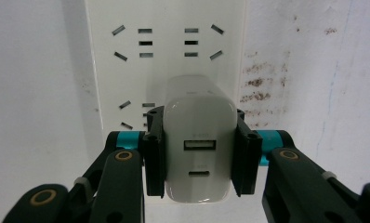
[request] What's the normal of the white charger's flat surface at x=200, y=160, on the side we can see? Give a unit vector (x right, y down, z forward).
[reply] [0.13, 0.30, -0.95]
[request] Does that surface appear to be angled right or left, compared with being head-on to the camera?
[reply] right
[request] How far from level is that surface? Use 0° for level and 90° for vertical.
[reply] 3 degrees
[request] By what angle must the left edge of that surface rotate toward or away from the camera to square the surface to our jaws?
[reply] turn it 4 degrees away from the camera
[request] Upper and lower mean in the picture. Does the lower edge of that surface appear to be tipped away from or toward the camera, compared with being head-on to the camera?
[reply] away
